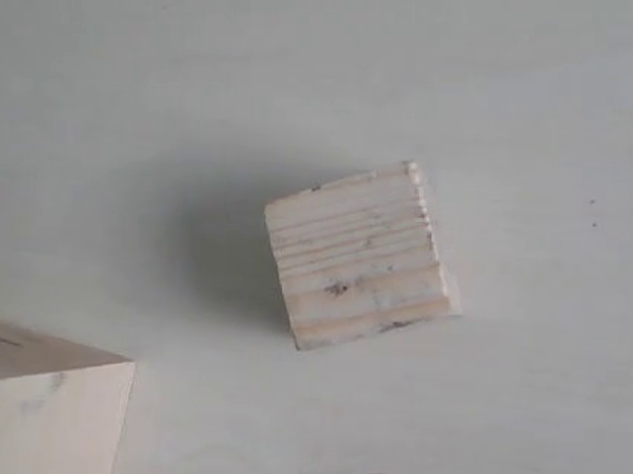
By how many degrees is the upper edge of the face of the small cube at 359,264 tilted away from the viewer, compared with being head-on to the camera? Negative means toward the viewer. 2
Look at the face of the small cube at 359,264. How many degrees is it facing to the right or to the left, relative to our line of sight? Left by 13 deg
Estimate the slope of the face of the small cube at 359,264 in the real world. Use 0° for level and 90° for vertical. 0 deg
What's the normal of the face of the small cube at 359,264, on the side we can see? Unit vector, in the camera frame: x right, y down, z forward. (-0.27, -0.08, -0.96)
